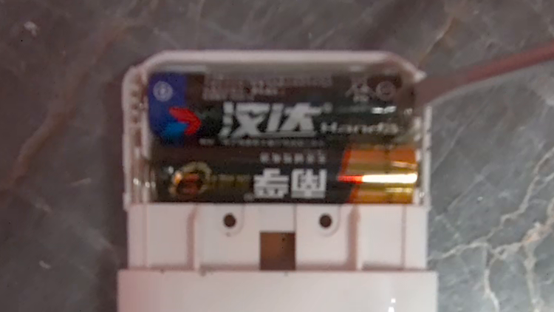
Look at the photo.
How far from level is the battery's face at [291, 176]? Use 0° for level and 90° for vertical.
5 degrees
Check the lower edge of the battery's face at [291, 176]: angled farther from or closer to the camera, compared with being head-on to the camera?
Closer
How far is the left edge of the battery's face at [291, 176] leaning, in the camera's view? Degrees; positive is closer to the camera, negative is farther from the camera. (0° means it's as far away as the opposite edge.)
2
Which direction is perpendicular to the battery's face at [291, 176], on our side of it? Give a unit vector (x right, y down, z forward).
x=0.00, y=-0.28, z=-0.96
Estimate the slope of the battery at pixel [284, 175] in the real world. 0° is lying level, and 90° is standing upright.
2 degrees
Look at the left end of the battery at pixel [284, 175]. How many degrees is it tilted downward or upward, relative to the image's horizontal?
0 degrees
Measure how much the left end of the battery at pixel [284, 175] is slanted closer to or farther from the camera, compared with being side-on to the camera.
1 degree closer
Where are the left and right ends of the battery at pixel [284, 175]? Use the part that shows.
[151, 174] and [419, 176]
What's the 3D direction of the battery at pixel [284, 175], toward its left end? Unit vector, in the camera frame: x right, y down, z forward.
x=-1.00, y=-0.01, z=0.00
